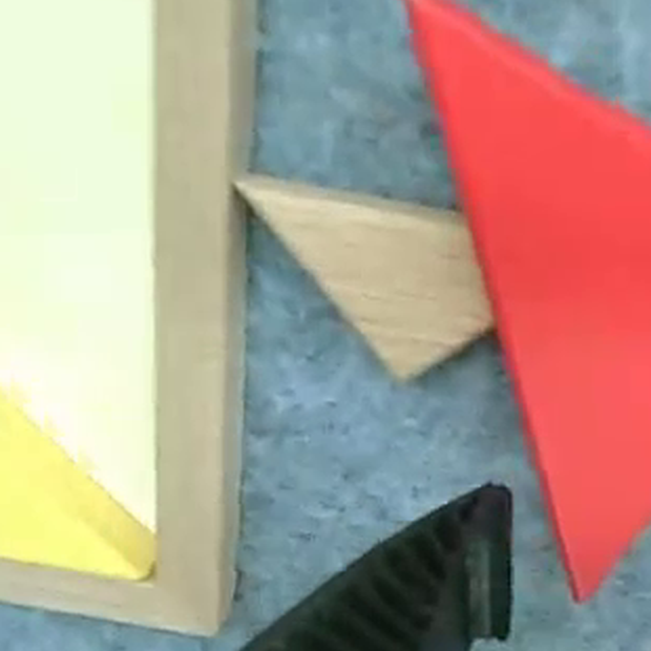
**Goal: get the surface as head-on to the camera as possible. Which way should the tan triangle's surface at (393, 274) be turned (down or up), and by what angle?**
turn it 22 degrees up

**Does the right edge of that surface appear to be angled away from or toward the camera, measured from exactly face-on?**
toward the camera

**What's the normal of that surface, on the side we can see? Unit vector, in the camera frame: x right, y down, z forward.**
(-0.23, 0.42, -0.88)

